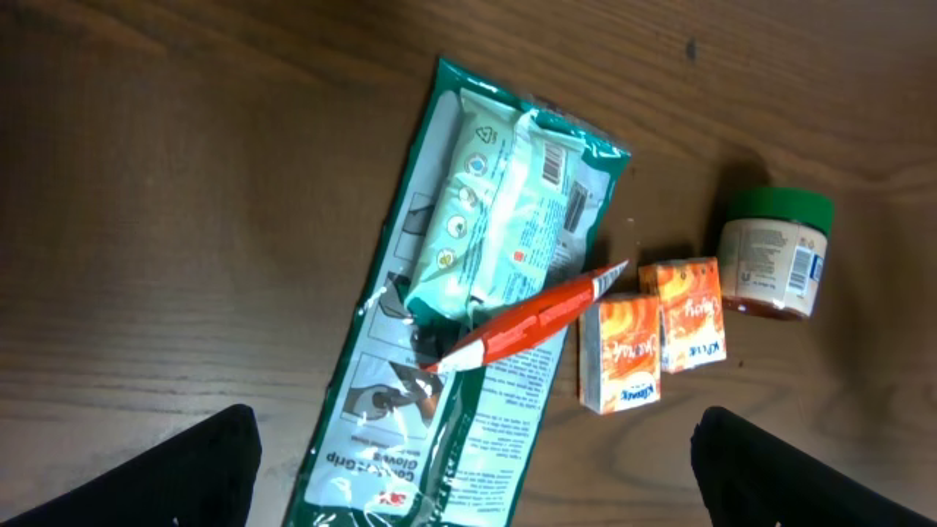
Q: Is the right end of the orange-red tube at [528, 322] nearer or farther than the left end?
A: farther
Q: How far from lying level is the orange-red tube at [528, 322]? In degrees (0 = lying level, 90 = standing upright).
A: 2°
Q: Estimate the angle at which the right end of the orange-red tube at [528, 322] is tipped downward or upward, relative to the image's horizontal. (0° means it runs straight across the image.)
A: upward by 29°
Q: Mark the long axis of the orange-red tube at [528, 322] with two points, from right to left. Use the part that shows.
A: [630, 265] and [428, 378]
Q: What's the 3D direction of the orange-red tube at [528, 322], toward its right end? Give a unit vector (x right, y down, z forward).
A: x=0.85, y=-0.40, z=0.35
